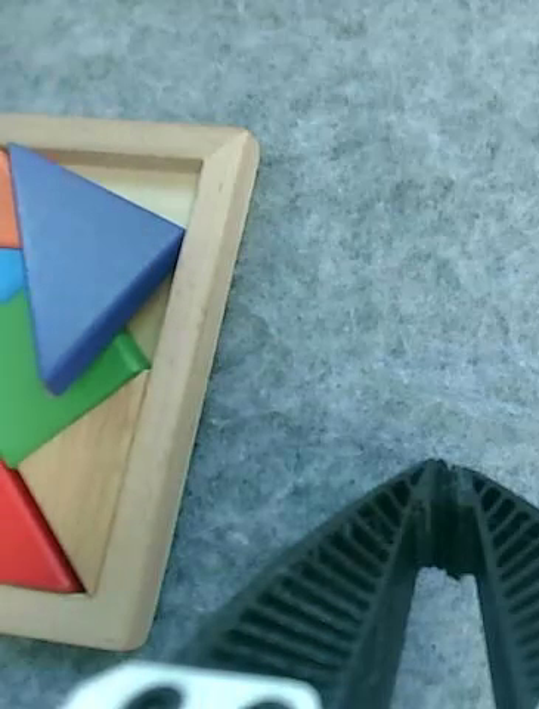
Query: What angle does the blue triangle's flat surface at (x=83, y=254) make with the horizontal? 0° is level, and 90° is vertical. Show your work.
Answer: Normal (right, down, forward): (-0.15, -0.45, -0.88)
Up: (-0.38, -0.25, -0.89)
Result: 18°.
